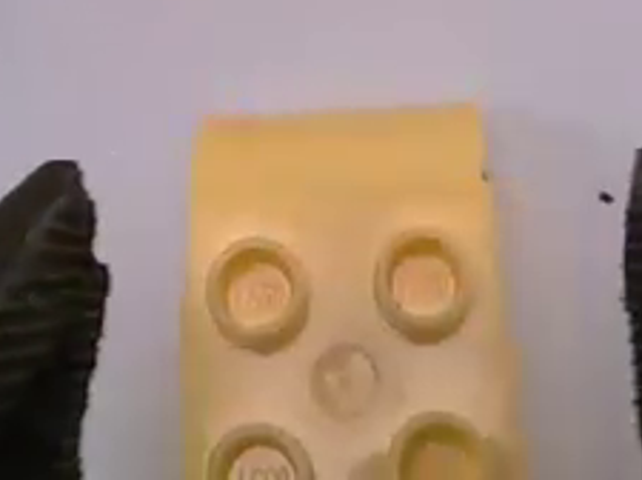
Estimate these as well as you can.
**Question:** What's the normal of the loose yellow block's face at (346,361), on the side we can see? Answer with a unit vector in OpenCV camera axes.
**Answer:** (-0.04, -0.26, -0.96)

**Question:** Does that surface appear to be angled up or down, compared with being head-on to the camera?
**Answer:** up

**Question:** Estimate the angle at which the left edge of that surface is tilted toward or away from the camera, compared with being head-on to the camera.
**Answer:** away from the camera by 1 deg

